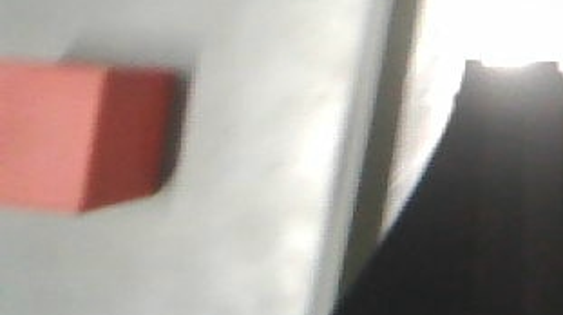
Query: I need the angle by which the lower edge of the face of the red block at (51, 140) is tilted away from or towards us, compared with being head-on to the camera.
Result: away from us by 2°
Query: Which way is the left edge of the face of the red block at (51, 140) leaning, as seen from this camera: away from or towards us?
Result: away from us
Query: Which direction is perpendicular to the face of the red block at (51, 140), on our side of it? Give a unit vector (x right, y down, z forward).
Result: [-0.33, 0.06, -0.94]
